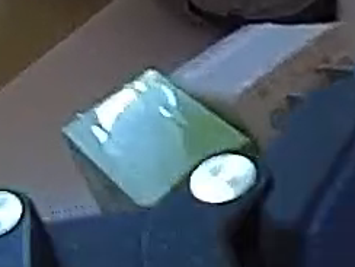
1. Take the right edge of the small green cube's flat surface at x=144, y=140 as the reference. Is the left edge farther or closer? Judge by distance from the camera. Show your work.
Normal (right, down, forward): [-0.22, -0.70, -0.68]
Result: farther
